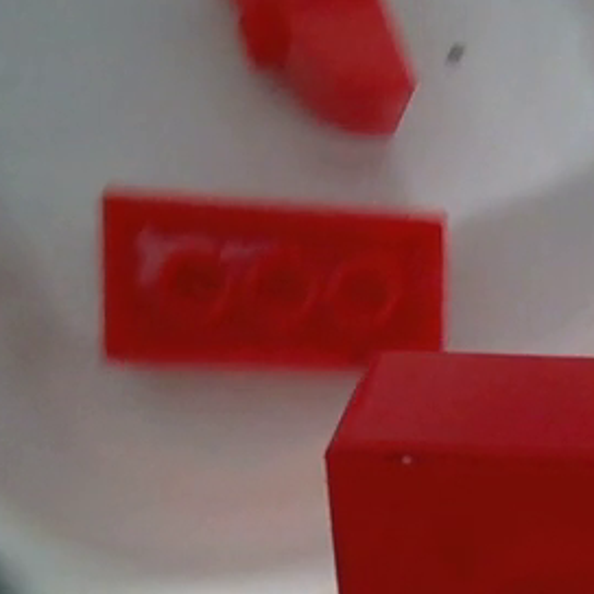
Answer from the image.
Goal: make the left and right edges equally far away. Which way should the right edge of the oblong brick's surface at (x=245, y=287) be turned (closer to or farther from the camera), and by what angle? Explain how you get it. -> Normal (right, down, forward): [0.07, -0.02, -1.00]
Result: turn it closer to the camera by 1°
